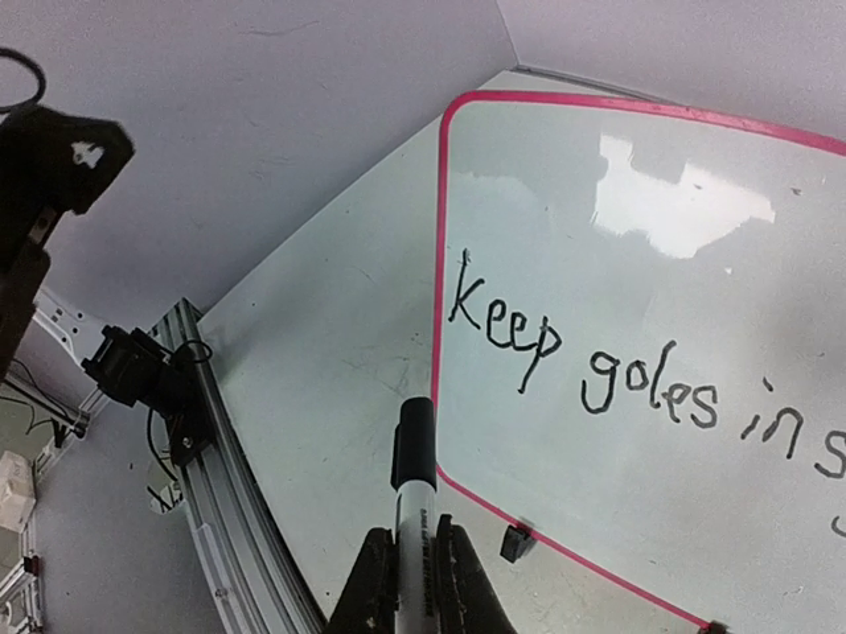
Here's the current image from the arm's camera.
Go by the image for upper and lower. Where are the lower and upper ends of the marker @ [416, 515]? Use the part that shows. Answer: [415, 633] and [417, 398]
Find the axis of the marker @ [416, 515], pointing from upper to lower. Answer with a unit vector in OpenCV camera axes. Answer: (0.01, 0.28, -0.96)
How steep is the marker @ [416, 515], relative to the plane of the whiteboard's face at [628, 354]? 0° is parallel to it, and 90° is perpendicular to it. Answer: 45°
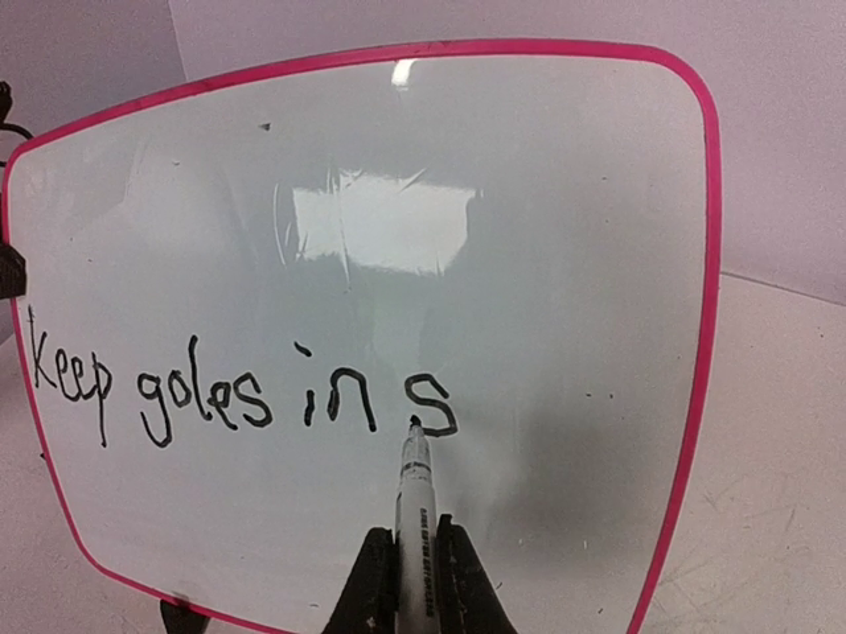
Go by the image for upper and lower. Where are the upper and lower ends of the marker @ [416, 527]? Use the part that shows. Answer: [417, 420] and [415, 633]
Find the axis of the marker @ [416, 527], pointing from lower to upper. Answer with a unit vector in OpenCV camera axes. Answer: (-0.01, -0.15, 0.99)
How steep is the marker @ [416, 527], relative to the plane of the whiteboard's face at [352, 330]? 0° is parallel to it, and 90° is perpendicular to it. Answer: 80°
